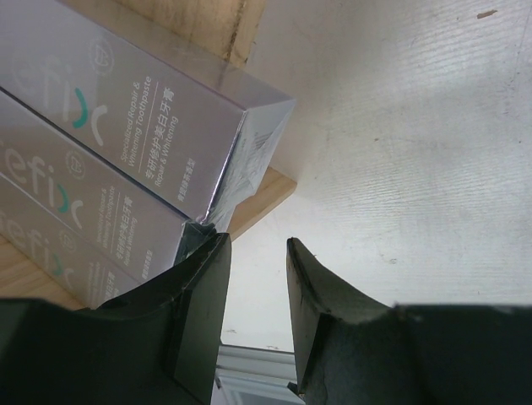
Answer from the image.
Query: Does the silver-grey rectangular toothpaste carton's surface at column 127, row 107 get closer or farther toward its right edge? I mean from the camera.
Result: closer
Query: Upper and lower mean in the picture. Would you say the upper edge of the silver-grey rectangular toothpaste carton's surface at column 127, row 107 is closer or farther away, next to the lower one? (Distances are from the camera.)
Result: closer
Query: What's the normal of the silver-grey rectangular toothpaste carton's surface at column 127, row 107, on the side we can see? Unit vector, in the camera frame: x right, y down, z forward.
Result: (-0.43, 0.33, -0.84)
